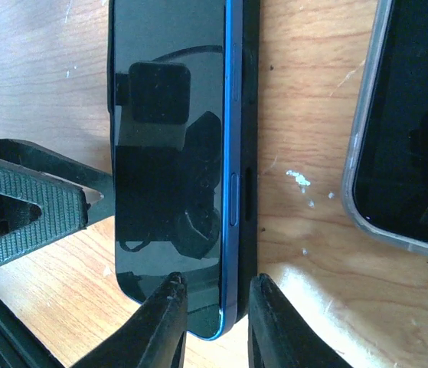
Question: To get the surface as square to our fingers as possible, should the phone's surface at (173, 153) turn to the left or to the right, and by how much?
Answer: Turn it right by 40°.

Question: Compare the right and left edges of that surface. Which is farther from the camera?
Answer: Left.

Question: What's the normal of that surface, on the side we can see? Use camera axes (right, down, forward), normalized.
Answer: x=-0.63, y=0.07, z=-0.78

